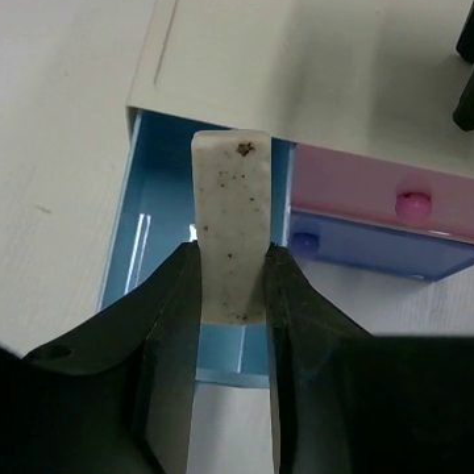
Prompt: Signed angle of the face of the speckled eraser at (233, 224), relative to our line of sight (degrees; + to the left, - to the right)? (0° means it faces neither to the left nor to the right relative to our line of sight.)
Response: 0

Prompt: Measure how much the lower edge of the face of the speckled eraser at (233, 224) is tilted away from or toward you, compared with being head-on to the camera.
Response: 21 deg away.

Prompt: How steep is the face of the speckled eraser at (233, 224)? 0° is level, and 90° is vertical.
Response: 41 deg.

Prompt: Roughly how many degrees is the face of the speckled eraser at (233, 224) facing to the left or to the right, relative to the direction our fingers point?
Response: 2 deg right.

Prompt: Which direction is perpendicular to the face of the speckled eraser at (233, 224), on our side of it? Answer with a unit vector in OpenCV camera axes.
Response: (0.01, 0.37, -0.93)

